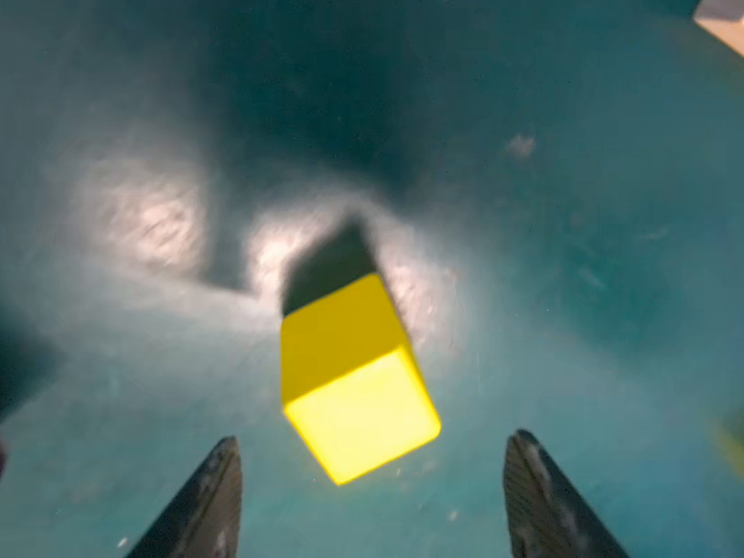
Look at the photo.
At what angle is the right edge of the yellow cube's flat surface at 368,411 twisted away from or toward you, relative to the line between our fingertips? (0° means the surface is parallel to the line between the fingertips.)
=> 10 degrees away.
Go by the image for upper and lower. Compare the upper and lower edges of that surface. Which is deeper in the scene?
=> Lower.
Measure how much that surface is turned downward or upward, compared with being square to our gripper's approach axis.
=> 4 degrees up.
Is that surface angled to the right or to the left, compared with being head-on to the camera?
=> Right.
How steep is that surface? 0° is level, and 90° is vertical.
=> 2 degrees.
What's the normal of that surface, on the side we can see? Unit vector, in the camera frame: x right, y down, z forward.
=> x=0.18, y=0.52, z=-0.83
